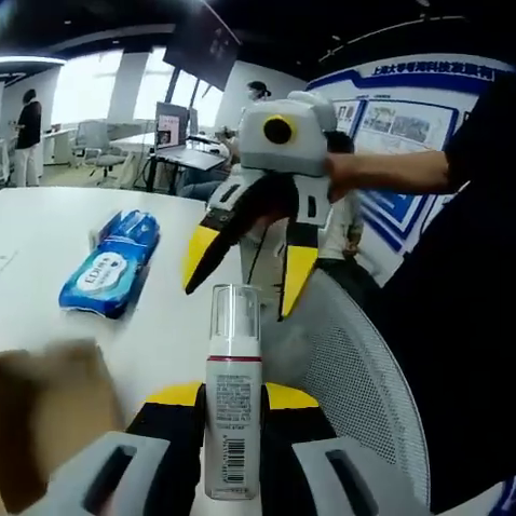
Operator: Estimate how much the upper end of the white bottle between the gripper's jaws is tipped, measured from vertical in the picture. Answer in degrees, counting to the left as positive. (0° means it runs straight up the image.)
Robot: -1
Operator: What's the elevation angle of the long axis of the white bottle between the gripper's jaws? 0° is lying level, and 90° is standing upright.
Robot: 21°
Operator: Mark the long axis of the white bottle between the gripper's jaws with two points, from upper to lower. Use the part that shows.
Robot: (235, 285) and (233, 499)
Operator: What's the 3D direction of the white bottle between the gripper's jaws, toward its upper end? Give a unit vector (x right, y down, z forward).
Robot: (-0.05, -0.82, 0.56)
